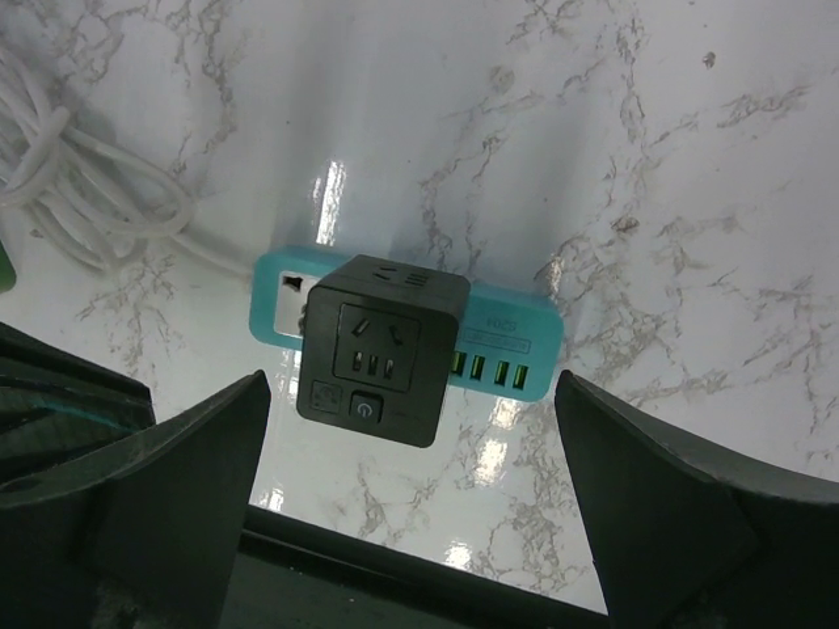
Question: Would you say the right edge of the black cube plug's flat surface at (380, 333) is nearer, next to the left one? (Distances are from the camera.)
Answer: Yes

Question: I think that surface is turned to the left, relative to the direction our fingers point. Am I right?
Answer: Yes

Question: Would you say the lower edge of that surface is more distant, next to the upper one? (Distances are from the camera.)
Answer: Yes

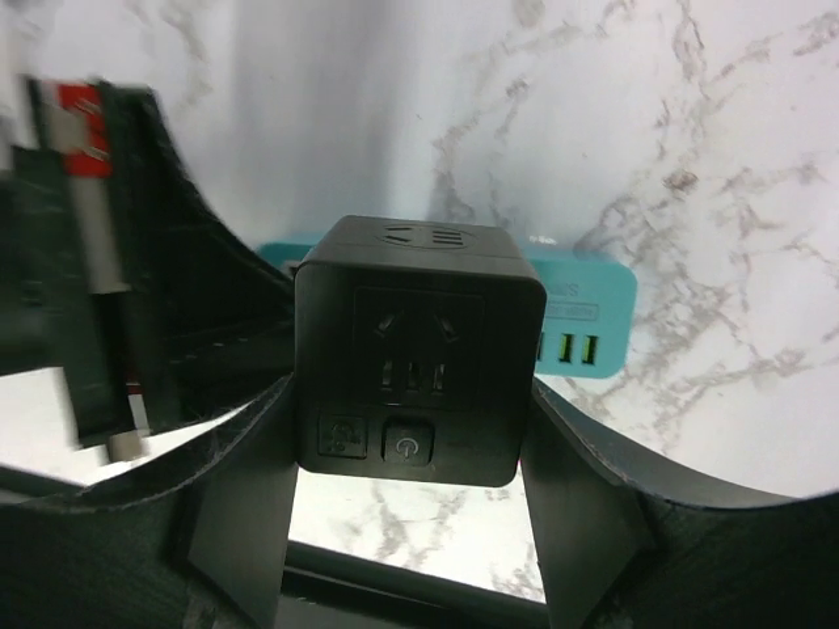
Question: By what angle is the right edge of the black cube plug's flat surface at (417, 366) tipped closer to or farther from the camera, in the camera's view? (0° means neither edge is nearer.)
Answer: Closer to the camera by 2 degrees

